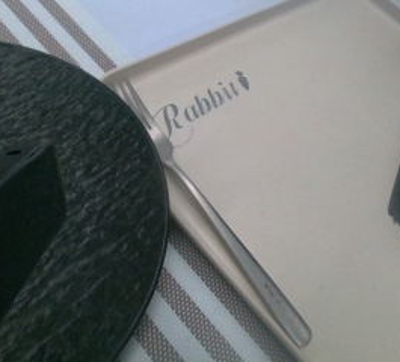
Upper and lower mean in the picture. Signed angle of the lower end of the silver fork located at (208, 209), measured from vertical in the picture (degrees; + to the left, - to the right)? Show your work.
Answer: Ends: lower (305, 345); upper (117, 81)
Result: -35
